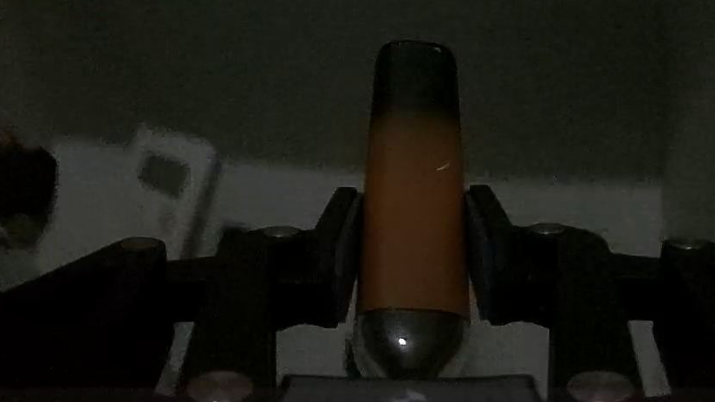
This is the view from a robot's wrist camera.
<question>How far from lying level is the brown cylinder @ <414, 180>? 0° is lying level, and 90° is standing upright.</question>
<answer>24°.</answer>
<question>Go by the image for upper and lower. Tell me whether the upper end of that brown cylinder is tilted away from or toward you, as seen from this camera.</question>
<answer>Away.</answer>
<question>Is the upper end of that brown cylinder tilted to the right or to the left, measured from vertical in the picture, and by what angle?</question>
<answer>0°.</answer>
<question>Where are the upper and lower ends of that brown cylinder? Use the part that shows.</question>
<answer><415, 41> and <413, 317></answer>
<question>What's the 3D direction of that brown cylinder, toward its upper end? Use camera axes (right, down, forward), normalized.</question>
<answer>[0.06, -0.87, 0.48]</answer>
